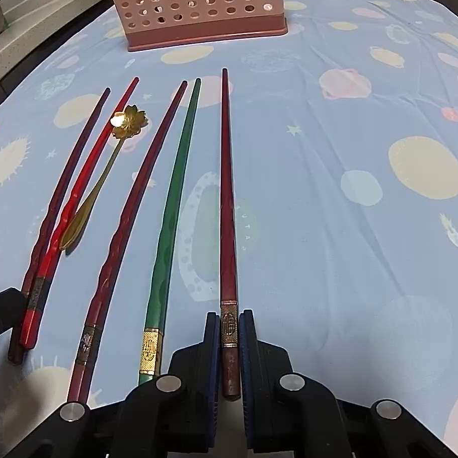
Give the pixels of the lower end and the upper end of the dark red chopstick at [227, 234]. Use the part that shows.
[231, 400] and [224, 68]
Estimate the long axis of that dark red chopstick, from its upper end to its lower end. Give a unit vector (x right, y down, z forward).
(0.02, 0.82, -0.57)
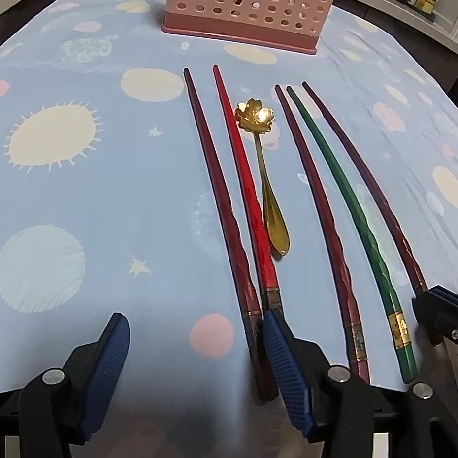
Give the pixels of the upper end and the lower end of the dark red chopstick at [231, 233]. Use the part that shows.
[185, 68] and [269, 400]
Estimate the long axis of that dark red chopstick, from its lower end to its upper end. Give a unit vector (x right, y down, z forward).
(-0.22, -0.85, 0.48)
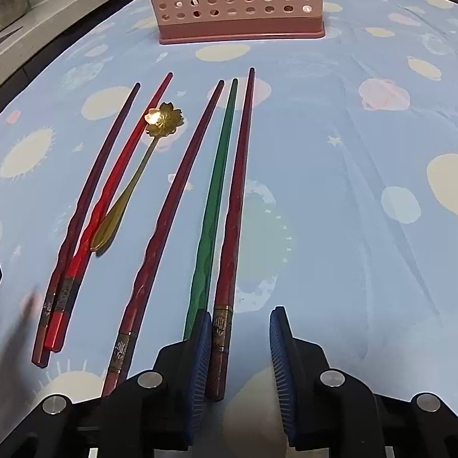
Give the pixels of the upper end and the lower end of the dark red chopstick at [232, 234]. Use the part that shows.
[252, 68] and [214, 400]
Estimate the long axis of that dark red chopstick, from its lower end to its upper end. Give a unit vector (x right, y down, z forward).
(0.10, -0.83, 0.54)
